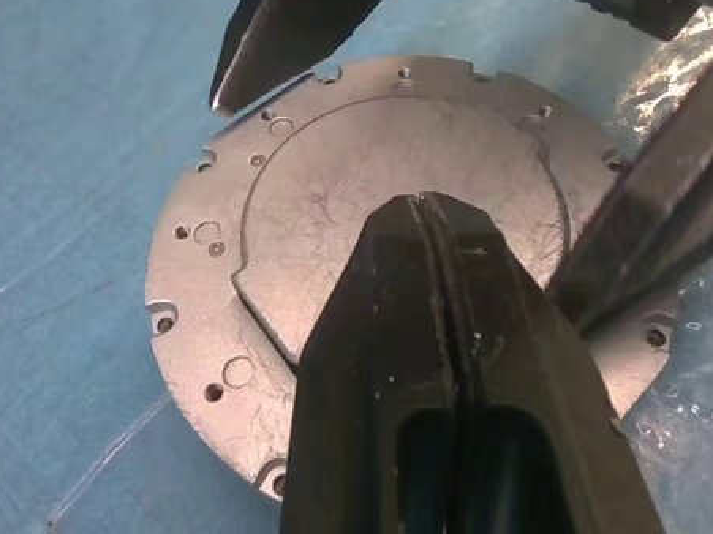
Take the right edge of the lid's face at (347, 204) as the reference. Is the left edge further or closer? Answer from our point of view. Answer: further
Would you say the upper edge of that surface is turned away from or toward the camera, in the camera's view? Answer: away from the camera
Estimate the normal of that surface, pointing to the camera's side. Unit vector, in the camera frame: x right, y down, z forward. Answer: x=-0.12, y=-0.45, z=-0.88
